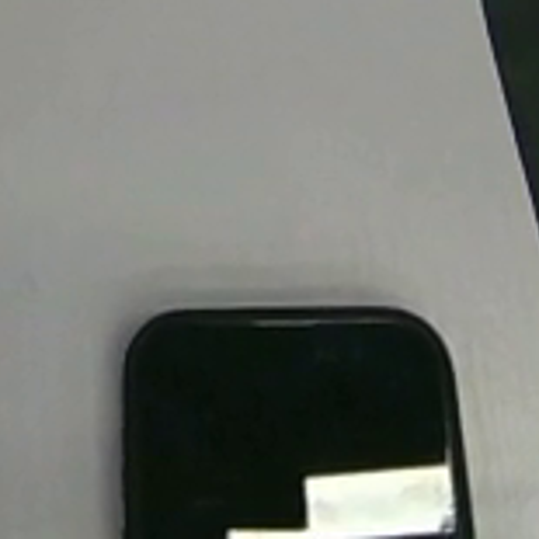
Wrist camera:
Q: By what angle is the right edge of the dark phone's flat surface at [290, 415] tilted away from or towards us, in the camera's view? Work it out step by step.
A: Normal (right, down, forward): [0.11, -0.11, -0.99]
Result: 7 degrees away
